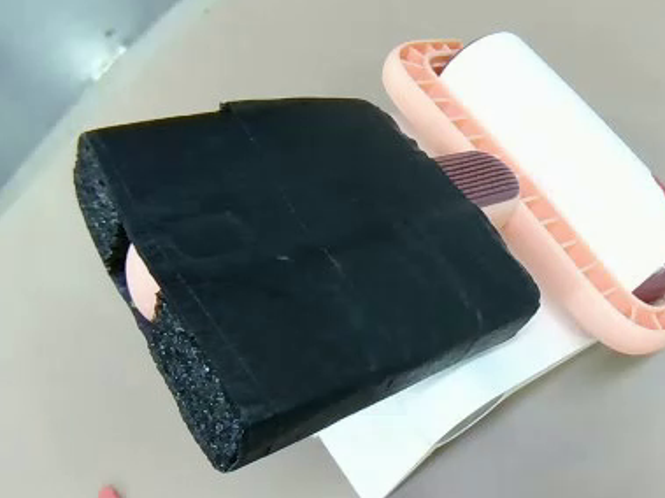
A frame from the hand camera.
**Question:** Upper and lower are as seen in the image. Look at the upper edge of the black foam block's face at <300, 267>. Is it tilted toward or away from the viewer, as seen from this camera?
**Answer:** Away from the viewer.

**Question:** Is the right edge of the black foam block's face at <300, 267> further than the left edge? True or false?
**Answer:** True.

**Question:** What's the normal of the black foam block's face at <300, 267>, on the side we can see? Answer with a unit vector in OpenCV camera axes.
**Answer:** x=0.32, y=-0.63, z=-0.71

